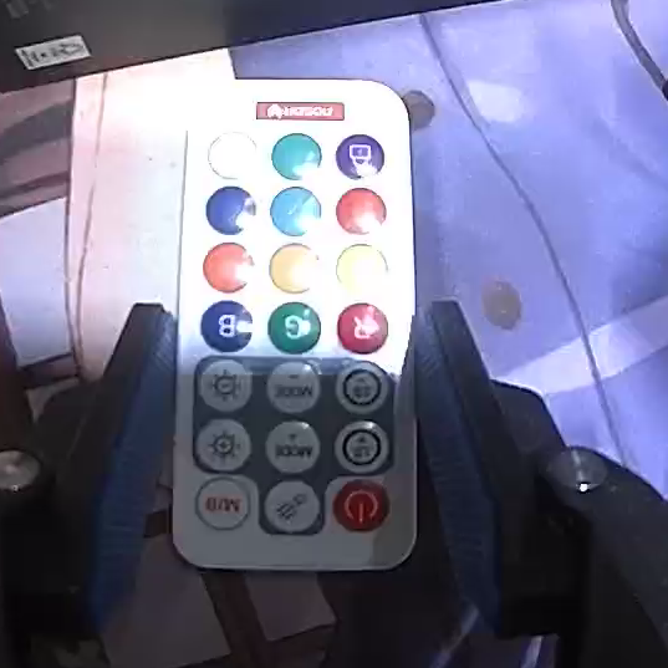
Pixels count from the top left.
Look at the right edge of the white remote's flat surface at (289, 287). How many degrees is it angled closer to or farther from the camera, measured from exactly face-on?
0 degrees
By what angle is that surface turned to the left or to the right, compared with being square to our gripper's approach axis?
left by 1 degree
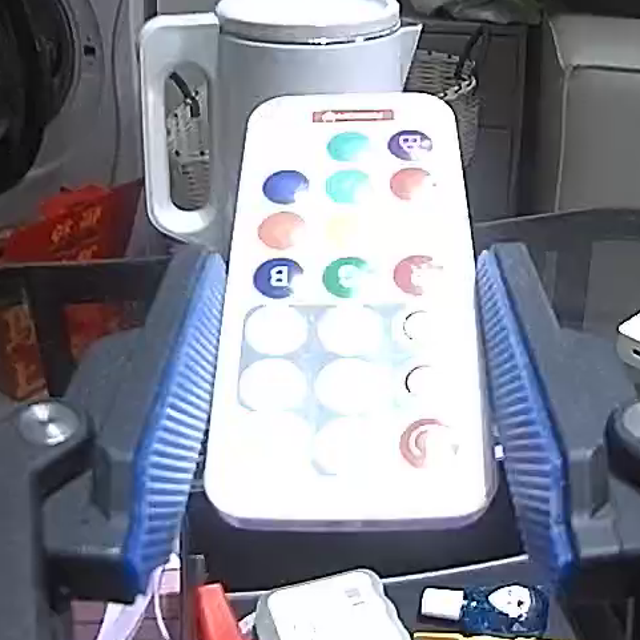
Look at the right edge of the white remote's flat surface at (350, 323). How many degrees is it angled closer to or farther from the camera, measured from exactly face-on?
closer by 6 degrees
